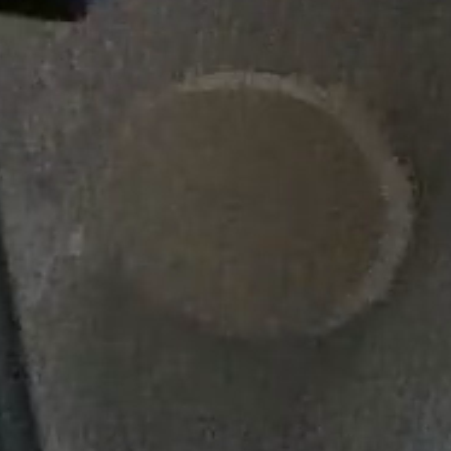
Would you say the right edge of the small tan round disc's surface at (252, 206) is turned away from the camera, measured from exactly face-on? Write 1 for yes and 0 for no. 0
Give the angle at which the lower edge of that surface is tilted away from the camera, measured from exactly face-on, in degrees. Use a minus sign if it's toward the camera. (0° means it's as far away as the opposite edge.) 7
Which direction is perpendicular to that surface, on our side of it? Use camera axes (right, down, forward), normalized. [-0.34, 0.12, -0.93]
